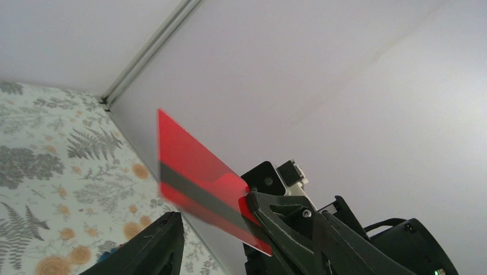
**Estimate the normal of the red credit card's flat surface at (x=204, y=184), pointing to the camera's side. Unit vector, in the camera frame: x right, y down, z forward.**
(0.83, -0.52, -0.19)

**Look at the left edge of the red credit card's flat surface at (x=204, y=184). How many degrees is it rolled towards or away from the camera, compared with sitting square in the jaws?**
Towards by 58 degrees

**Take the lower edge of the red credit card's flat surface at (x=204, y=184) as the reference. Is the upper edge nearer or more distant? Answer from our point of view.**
More distant

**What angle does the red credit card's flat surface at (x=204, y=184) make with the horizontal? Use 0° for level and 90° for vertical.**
10 degrees

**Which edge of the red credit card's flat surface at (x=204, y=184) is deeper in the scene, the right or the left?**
Right

